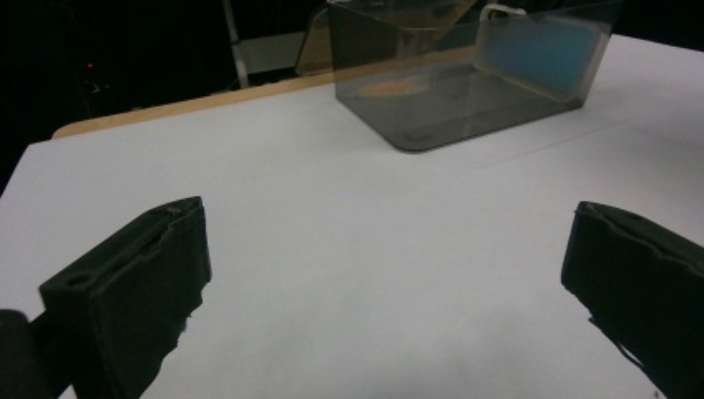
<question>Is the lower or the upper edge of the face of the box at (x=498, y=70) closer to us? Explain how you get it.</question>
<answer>Normal (right, down, forward): [0.41, 0.55, -0.72]
Result: upper</answer>
